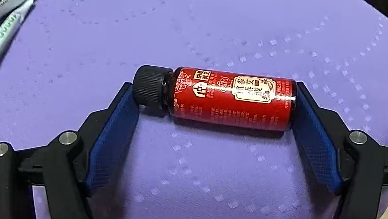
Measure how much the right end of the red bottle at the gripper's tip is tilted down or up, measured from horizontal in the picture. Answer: down by 10 deg
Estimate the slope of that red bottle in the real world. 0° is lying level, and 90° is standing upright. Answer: 0 deg
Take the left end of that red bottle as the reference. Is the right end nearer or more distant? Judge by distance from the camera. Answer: nearer
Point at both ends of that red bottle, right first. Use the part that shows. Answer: (295, 108) and (133, 80)
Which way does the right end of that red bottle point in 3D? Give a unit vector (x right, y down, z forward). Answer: x=0.96, y=0.19, z=-0.22
